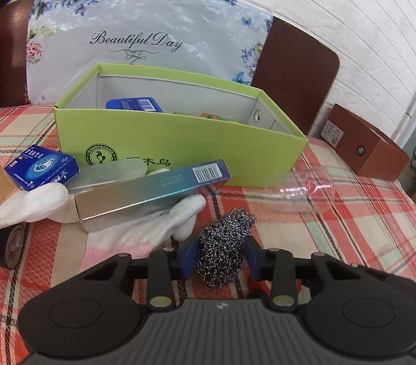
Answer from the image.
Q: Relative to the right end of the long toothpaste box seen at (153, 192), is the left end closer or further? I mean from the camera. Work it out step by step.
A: Ends: left (79, 219); right (228, 167)
Axis, right to left (right, down, forward): [-0.82, 0.29, -0.49]
Result: Closer.
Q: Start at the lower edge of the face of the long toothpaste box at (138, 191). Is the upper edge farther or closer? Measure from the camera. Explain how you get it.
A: Normal (right, down, forward): [0.37, -0.48, -0.80]
Result: Farther.
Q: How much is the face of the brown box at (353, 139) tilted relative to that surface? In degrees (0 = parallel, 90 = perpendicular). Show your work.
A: Normal (right, down, forward): [-0.95, -0.03, -0.32]
Other normal: [0.37, -0.48, -0.80]
Result: 86°.
